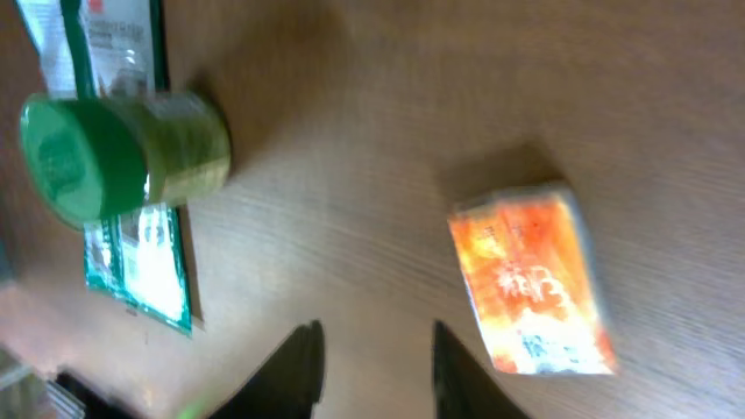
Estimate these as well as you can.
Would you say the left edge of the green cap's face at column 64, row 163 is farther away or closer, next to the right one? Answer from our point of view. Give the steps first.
Normal (right, down, forward): (-0.44, 0.31, -0.85)
Result: farther away
